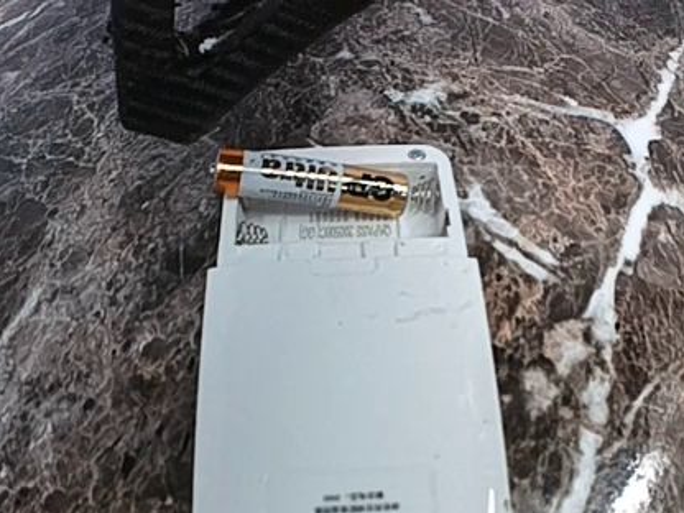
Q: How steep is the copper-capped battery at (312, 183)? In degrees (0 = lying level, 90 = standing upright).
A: 11°.
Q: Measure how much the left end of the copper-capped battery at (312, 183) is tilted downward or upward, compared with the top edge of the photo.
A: 9° up.
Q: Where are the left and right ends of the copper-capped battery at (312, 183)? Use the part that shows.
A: (215, 170) and (409, 200)
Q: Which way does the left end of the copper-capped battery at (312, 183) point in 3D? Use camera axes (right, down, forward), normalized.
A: x=-0.98, y=-0.16, z=-0.11
